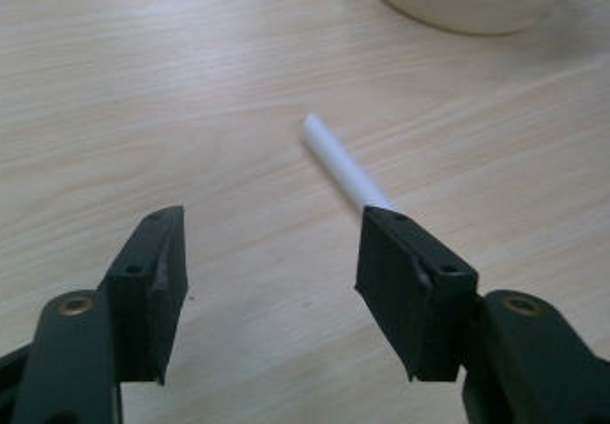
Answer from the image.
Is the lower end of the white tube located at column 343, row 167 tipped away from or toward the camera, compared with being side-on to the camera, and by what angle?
toward the camera by 24°
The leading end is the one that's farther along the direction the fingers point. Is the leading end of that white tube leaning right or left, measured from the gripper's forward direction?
left
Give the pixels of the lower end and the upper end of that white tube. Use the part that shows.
column 385, row 216 and column 302, row 120
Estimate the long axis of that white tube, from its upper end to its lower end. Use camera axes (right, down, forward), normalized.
(0.54, 0.75, -0.38)
